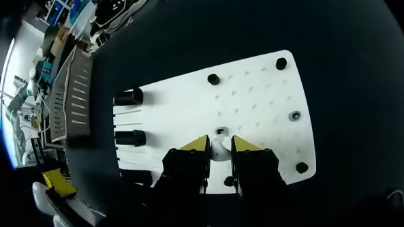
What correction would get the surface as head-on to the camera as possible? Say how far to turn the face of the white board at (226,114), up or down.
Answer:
turn it down by 3°
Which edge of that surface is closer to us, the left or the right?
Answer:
right
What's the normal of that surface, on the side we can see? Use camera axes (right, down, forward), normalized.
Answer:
[-0.37, -0.06, -0.93]
